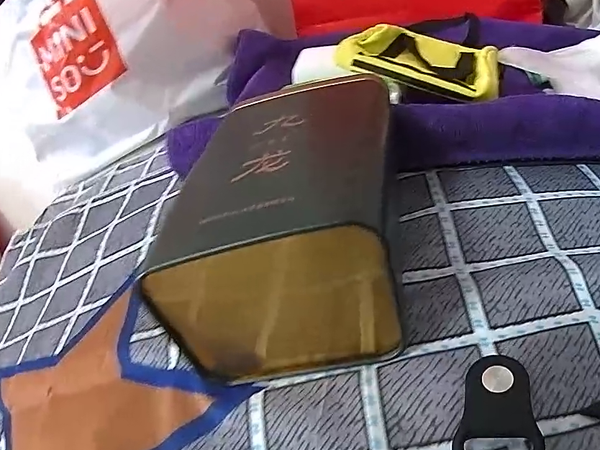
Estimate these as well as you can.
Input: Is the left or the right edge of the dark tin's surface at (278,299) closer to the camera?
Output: right
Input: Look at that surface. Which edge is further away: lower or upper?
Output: lower
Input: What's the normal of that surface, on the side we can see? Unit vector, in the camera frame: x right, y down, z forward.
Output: x=-0.11, y=0.63, z=-0.77
